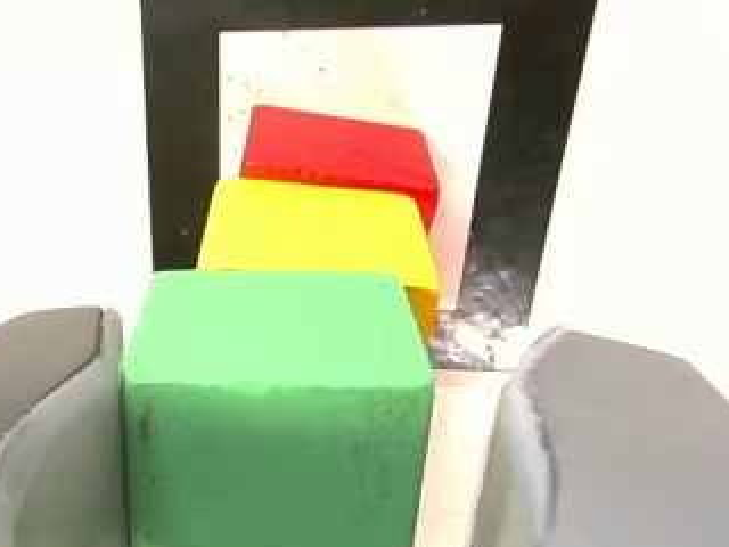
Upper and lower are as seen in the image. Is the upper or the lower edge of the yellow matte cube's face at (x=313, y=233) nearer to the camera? The lower edge.
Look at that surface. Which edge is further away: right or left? The right edge.
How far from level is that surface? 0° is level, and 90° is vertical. 87°.
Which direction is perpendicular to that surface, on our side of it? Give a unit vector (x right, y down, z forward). (0.12, -0.87, -0.48)
